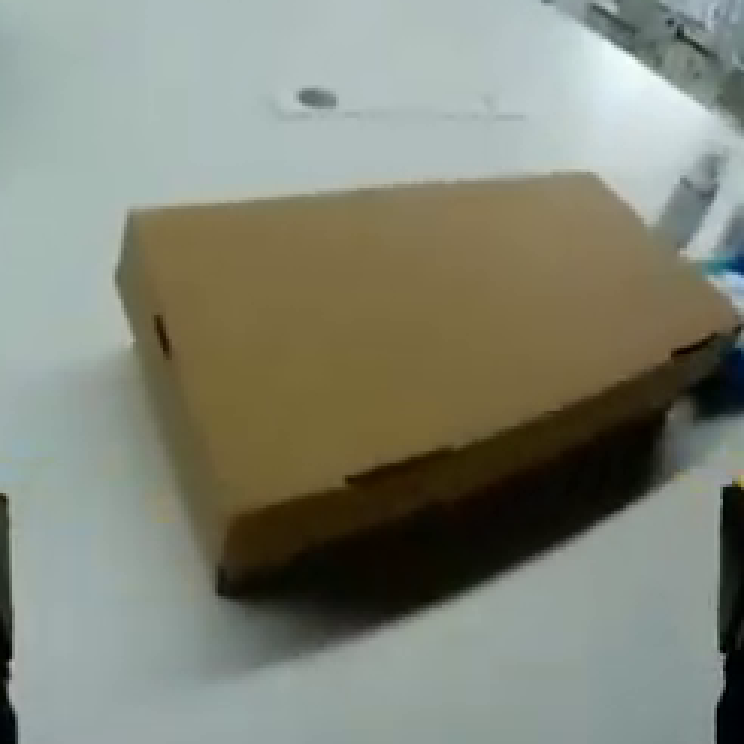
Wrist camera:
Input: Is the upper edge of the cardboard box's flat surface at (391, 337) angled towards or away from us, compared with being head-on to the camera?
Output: Away from us.
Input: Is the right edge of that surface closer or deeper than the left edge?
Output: Deeper.
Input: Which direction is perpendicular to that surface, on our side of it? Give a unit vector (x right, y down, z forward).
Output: x=0.23, y=-0.60, z=-0.76
